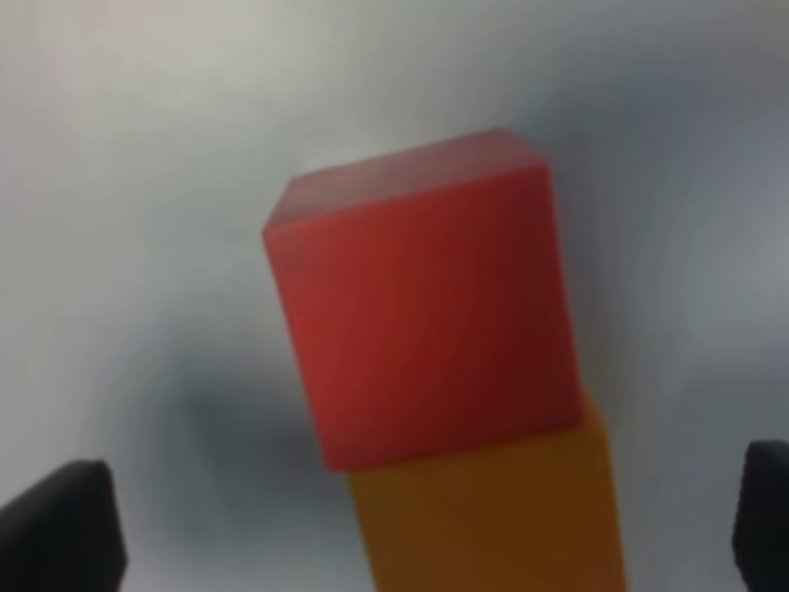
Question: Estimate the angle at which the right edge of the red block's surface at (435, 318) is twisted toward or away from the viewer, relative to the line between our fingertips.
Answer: Away by 3°.

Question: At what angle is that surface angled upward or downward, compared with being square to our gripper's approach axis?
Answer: Up by 5°.

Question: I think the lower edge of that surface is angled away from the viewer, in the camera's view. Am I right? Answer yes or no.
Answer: Yes.

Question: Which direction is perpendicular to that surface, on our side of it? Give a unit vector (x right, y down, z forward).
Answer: (0.05, 0.30, -0.95)

